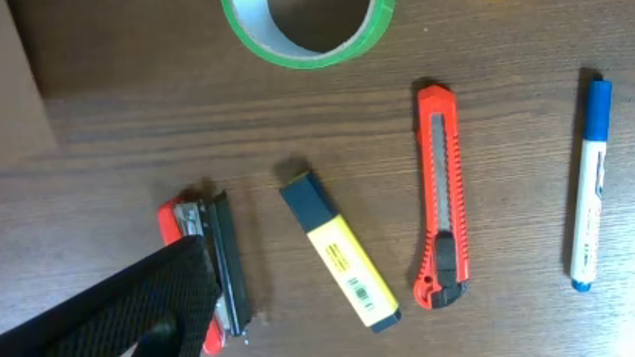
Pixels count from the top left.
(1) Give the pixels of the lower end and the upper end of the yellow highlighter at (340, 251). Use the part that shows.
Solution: (390, 327) and (292, 179)
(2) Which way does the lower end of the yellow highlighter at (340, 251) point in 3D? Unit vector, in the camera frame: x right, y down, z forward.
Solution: [0.54, 0.83, 0.16]
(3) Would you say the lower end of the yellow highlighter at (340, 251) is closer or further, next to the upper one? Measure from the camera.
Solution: further
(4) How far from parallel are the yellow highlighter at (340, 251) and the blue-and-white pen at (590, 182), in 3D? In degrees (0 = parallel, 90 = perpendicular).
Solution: 34 deg
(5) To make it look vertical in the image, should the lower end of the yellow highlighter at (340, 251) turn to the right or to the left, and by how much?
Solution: turn it left by 34 deg
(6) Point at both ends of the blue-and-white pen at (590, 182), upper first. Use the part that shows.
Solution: (600, 80) and (580, 291)
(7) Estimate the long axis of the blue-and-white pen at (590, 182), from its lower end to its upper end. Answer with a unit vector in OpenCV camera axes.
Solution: [0.00, -0.95, -0.31]
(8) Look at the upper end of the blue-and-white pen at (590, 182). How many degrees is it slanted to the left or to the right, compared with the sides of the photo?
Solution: right by 5 deg
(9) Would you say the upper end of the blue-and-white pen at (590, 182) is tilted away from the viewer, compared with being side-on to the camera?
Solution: no
